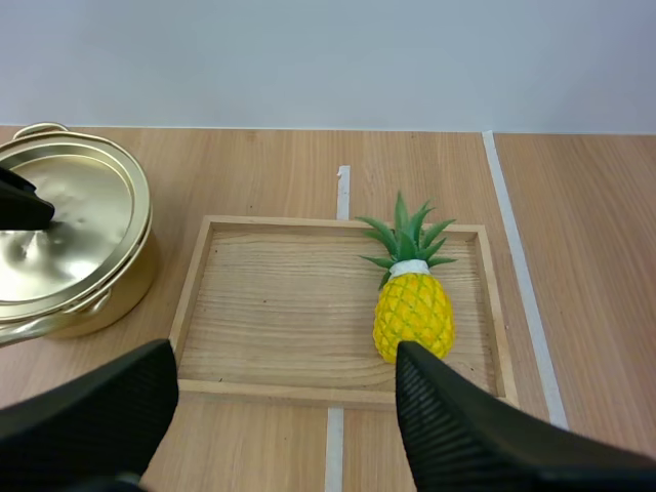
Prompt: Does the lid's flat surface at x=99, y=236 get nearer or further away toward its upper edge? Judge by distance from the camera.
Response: further away

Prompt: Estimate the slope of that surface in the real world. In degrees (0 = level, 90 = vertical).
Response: 3 degrees

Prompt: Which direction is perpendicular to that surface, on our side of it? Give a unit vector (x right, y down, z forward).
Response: [0.03, -0.55, -0.84]

